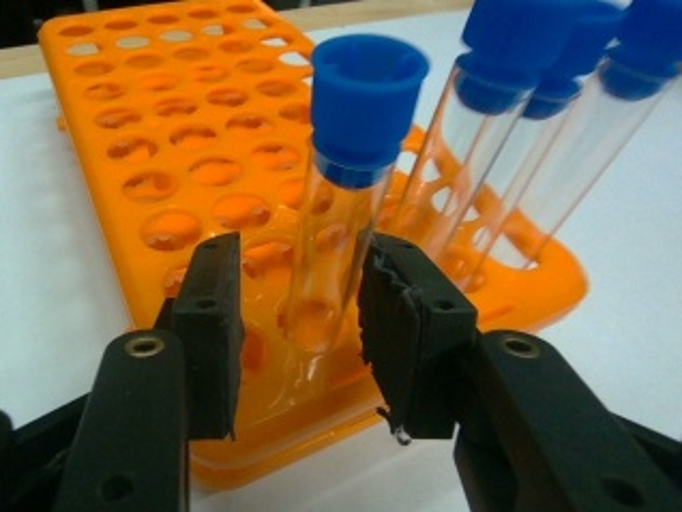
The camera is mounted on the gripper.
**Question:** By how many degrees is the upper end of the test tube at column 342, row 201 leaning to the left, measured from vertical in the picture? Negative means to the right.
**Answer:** -12

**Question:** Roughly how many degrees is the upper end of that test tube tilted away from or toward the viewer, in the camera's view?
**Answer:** toward by 51°

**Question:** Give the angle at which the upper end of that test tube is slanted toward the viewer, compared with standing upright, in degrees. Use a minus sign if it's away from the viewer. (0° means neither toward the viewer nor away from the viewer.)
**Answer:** 5

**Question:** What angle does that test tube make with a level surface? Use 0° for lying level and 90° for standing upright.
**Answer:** 85°

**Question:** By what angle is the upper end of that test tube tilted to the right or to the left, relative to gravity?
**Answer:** 0°

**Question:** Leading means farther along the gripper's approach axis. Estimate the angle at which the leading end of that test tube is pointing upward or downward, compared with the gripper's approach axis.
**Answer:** down by 55°

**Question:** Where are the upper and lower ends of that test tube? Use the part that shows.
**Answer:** column 378, row 36 and column 308, row 352

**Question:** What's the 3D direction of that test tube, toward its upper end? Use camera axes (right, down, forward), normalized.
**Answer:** (0.15, -0.61, -0.78)

